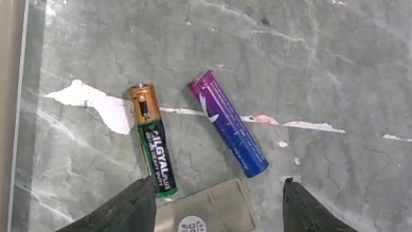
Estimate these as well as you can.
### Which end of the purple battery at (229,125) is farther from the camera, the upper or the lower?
The lower end

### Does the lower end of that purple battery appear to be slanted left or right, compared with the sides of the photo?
Right

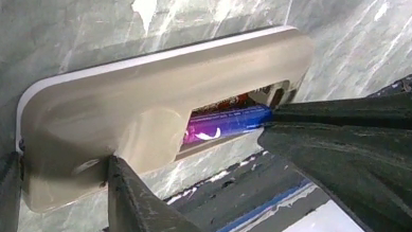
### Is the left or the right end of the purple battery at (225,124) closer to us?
The left end

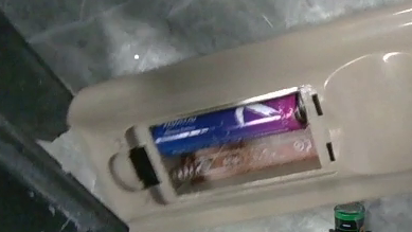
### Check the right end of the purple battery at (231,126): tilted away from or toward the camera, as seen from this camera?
Toward the camera

